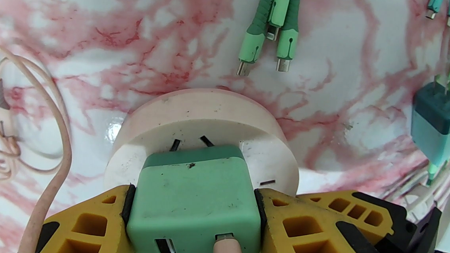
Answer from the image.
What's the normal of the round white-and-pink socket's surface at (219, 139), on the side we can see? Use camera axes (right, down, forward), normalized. x=0.13, y=0.53, z=-0.84
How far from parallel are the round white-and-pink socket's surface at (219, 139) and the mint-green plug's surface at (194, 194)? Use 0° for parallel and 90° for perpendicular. 85 degrees
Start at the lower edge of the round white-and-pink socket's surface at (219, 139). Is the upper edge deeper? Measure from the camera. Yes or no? no
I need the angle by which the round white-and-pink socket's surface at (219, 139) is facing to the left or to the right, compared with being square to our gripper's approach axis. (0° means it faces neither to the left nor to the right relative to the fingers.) left by 1 degree
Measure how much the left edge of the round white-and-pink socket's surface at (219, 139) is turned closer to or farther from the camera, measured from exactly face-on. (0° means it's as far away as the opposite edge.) closer by 8 degrees
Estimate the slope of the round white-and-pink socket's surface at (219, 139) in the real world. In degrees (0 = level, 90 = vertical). 3 degrees
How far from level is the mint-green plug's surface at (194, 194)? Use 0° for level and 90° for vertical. 86 degrees
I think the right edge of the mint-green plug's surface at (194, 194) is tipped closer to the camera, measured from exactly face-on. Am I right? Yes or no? yes
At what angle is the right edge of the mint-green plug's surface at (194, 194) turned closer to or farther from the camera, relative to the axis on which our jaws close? closer by 8 degrees
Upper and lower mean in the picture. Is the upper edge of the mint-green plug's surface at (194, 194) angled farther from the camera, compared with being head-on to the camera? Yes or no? yes
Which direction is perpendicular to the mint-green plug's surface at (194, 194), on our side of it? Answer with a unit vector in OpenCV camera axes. x=-0.08, y=-0.88, z=-0.46
